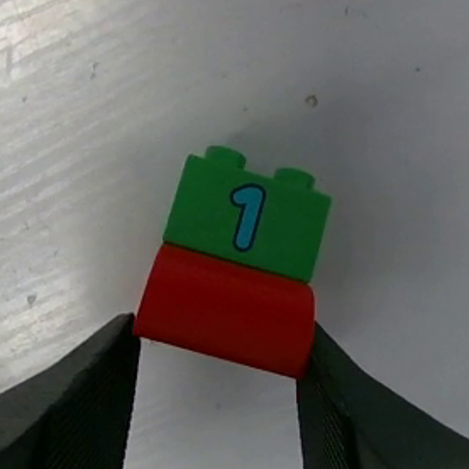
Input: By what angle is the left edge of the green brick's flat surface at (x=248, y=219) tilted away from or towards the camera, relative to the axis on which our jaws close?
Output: 7 degrees towards.
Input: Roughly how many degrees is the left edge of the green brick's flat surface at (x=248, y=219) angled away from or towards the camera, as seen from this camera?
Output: 7 degrees towards.
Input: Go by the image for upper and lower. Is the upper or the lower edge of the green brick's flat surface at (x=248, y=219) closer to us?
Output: Lower.
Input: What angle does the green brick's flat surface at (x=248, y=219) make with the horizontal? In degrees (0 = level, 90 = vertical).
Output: 26 degrees.
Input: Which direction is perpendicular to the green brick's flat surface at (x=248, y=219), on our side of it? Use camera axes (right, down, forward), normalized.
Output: (0.11, -0.15, -0.98)
